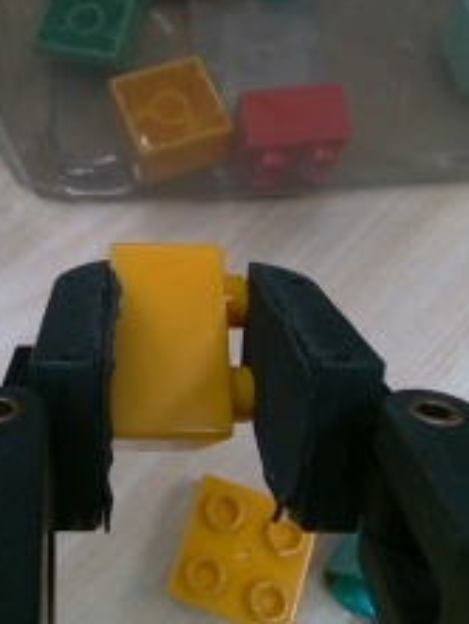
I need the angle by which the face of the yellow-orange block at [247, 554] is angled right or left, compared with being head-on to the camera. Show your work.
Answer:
Normal (right, down, forward): [0.09, -0.33, -0.94]
Result: 6 deg right
